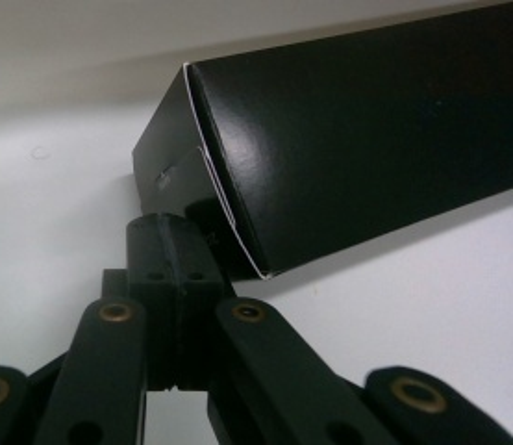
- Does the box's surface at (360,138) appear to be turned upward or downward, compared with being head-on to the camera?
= Up
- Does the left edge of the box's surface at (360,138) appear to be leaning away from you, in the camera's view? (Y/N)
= N
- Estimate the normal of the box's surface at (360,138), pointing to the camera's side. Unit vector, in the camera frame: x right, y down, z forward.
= (0.46, -0.19, -0.87)
